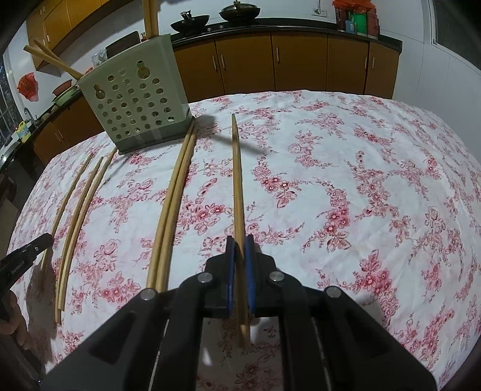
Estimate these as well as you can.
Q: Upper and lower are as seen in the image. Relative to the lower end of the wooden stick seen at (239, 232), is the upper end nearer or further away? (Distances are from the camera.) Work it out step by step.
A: Ends: upper (235, 114); lower (243, 347)
Axis, lower to upper (right, down, forward): x=-0.04, y=-0.77, z=0.64
Result: Further away.
